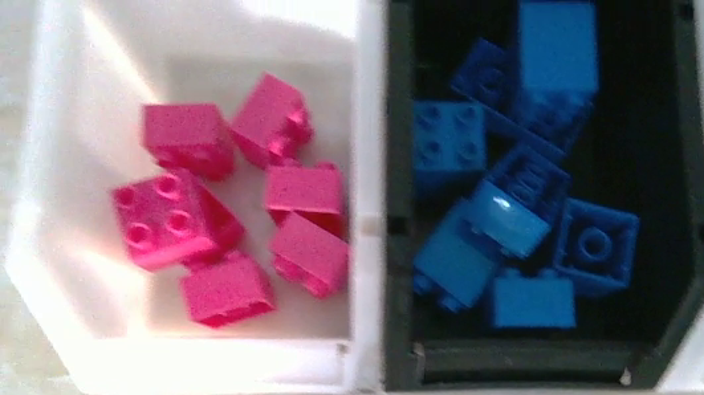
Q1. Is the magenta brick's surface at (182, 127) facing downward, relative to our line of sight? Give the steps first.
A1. Normal (right, down, forward): (-0.05, -0.39, -0.92)
Result: no

